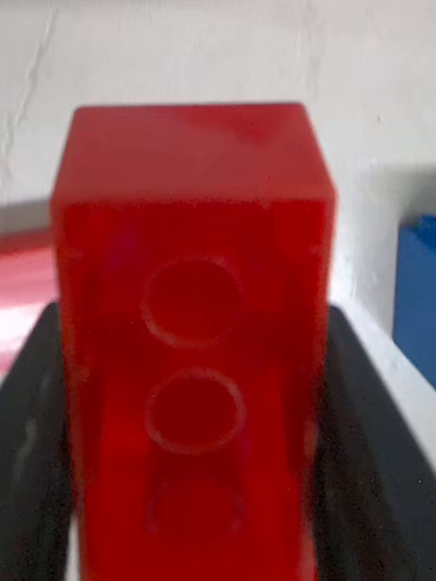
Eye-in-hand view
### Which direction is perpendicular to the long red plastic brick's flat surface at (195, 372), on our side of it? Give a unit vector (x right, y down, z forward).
(0.06, 0.61, -0.79)

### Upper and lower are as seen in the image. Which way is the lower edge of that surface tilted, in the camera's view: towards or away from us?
away from us

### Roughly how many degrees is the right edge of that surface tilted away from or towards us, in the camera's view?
away from us by 3°

